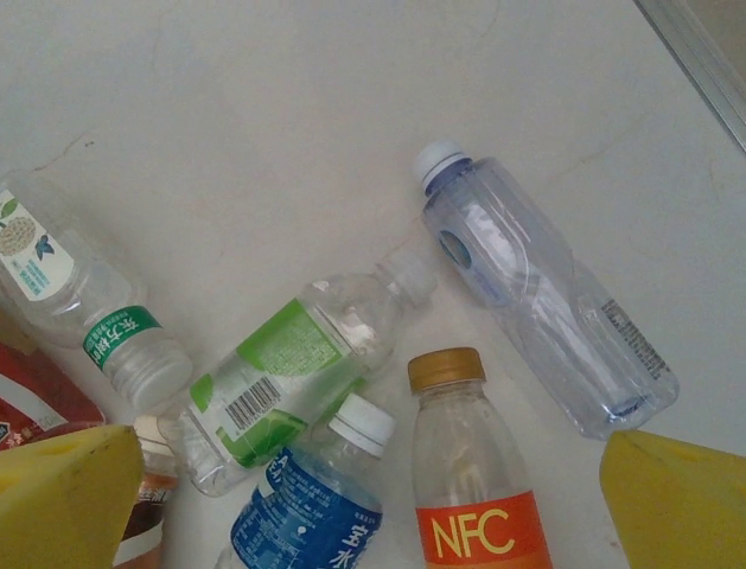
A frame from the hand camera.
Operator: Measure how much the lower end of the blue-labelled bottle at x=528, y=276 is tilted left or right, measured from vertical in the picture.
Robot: 38° right.
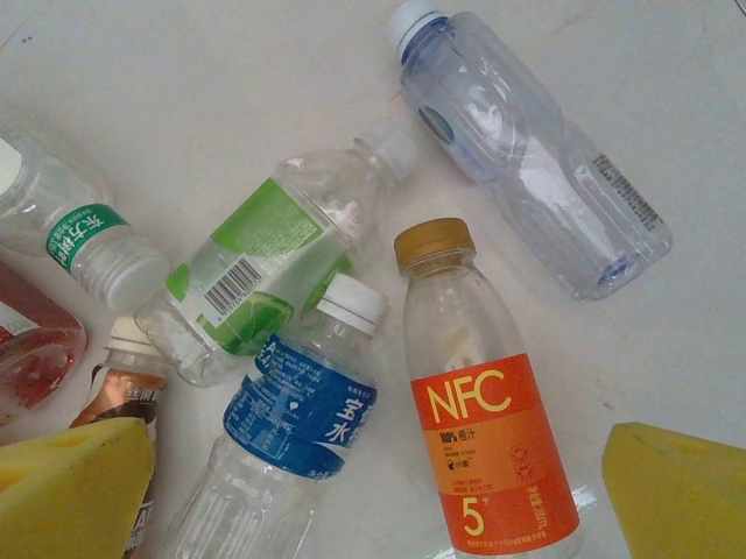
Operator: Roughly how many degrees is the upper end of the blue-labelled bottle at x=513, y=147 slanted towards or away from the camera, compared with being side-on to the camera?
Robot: 13° away.
